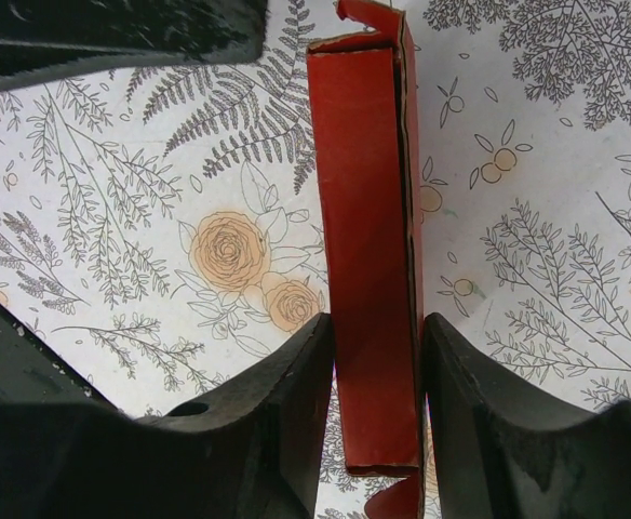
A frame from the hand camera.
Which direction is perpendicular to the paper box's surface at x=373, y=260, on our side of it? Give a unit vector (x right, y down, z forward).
(-0.26, 0.17, -0.95)

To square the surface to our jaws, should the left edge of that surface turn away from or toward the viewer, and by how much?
turn it toward the viewer by 7°

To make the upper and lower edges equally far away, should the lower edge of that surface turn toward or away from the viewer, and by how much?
turn it toward the viewer by 10°

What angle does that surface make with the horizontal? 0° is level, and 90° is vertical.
1°

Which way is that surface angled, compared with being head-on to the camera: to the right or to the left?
to the left

